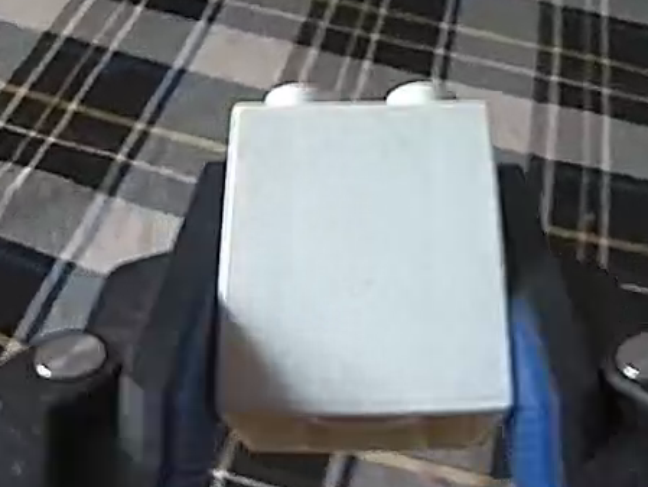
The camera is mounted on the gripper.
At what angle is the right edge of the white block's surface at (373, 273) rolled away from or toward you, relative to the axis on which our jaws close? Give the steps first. Normal (right, down, forward): x=-0.05, y=-0.42, z=-0.90
Line between the fingertips: x=1.00, y=0.01, z=-0.02
Result: 2° toward
